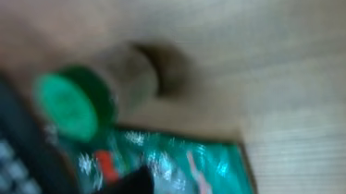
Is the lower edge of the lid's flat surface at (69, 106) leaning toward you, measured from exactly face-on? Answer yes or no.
no
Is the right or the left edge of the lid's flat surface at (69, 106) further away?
left
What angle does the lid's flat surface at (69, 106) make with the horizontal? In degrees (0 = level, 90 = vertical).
1°
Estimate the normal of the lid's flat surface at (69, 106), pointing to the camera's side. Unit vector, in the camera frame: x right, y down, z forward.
x=-0.60, y=0.48, z=-0.64
